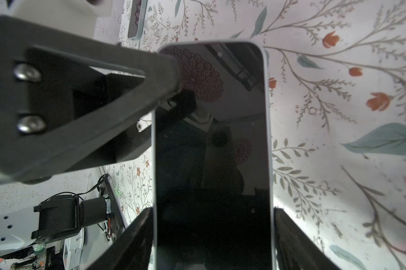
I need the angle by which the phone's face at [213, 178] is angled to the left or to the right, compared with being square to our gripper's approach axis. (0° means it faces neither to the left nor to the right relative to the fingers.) 4° to the left
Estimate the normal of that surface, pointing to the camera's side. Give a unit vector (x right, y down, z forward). [-0.13, -0.04, -0.99]
